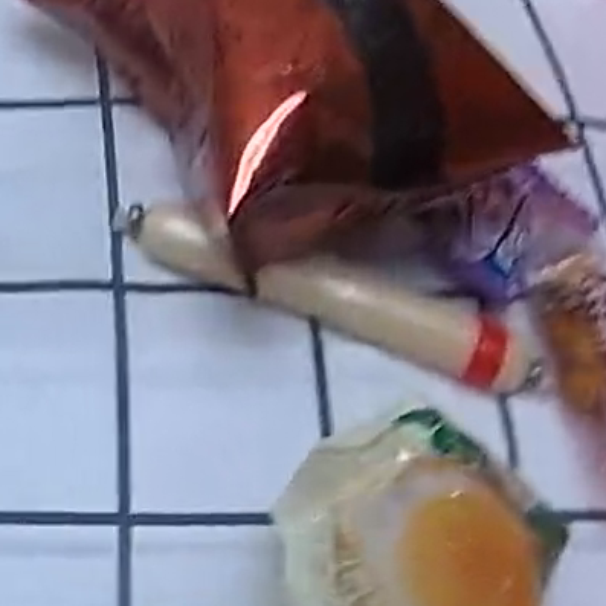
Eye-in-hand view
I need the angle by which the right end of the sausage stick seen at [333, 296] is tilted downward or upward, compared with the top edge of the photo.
Downward by 20 degrees.
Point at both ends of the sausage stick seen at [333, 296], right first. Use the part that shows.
[541, 375] and [120, 225]
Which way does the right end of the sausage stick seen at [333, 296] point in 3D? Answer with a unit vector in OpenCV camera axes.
(0.95, 0.31, -0.01)
